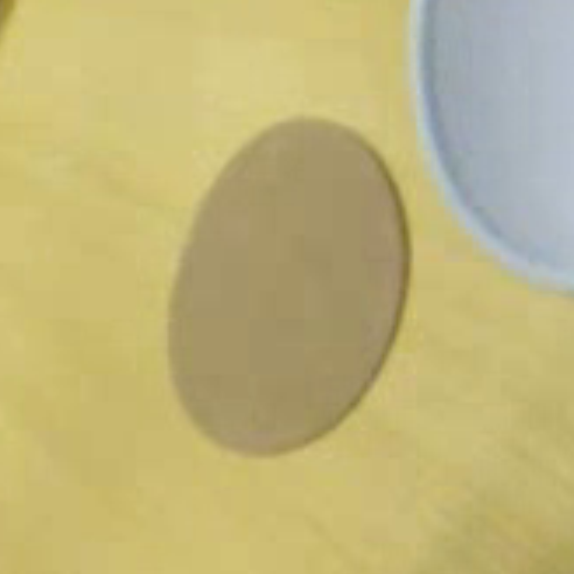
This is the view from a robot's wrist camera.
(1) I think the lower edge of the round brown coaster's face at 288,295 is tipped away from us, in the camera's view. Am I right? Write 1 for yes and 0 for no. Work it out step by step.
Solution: Normal (right, down, forward): [-0.77, -0.18, -0.61]
Result: 0
